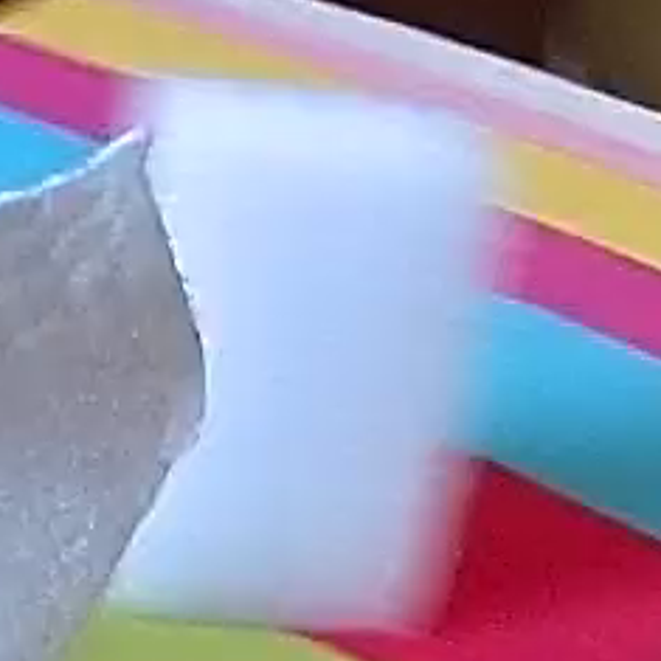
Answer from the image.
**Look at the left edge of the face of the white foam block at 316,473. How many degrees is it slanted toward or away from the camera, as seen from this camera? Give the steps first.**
Normal (right, down, forward): (0.10, 0.52, -0.85)
Result: 6° toward

